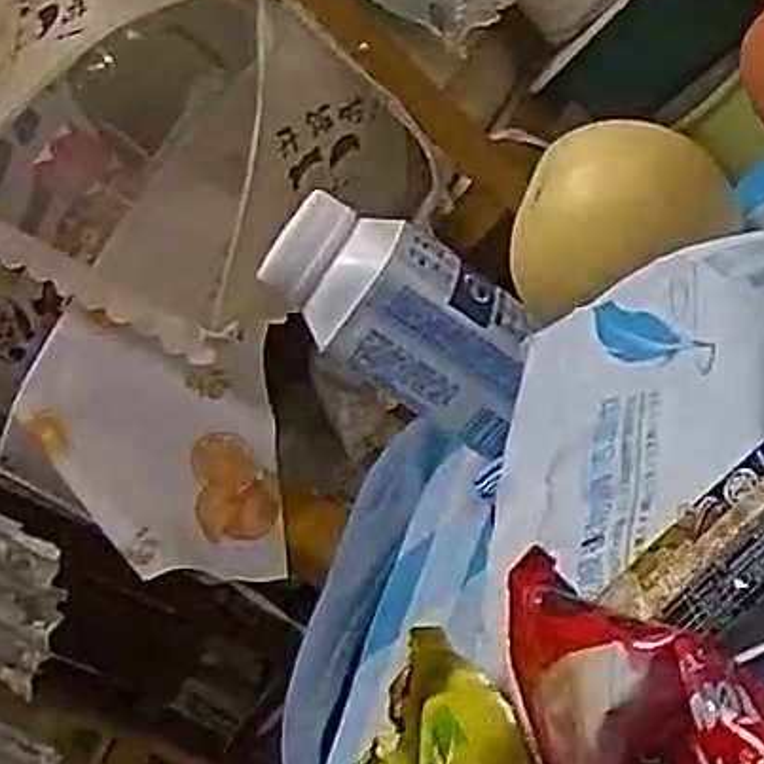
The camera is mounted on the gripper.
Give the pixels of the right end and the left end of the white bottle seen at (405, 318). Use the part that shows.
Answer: (530, 412) and (283, 226)
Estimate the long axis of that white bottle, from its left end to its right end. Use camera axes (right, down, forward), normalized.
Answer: x=0.81, y=0.58, z=0.09
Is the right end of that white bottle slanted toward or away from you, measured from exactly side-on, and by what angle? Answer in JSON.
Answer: {"direction": "away", "degrees": 5}
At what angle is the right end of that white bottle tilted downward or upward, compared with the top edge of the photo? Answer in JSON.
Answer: {"direction": "down", "degrees": 37}
